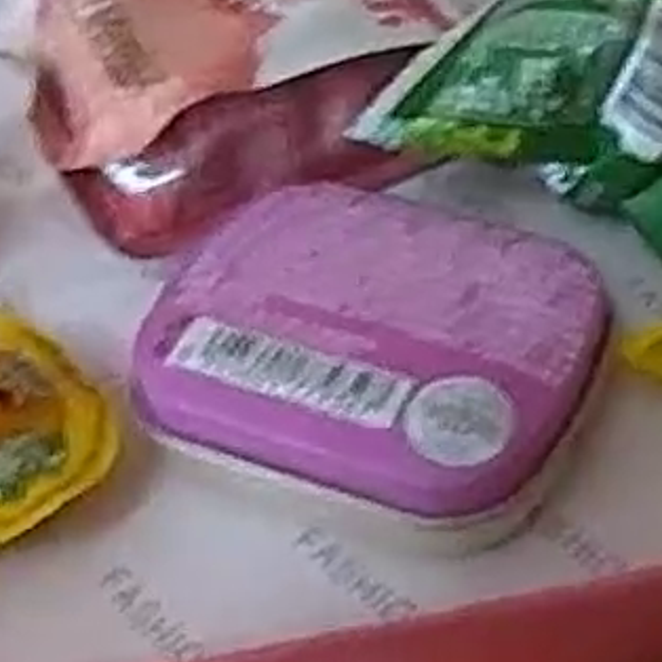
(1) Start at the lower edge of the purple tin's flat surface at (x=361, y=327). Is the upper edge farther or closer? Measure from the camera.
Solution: Farther
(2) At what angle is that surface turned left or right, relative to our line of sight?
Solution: 7 deg left
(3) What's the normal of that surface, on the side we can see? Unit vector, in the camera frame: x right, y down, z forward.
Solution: [-0.10, -0.69, -0.71]
